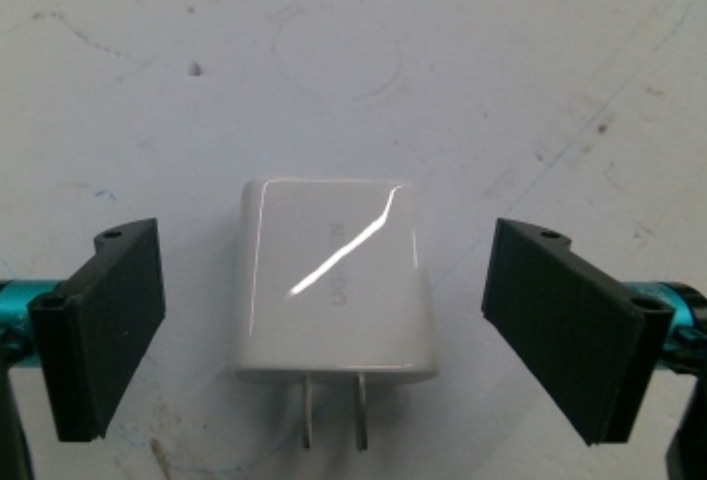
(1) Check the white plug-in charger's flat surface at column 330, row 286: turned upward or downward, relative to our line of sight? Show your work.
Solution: Normal (right, down, forward): [0.16, -0.41, -0.90]
Result: Up.
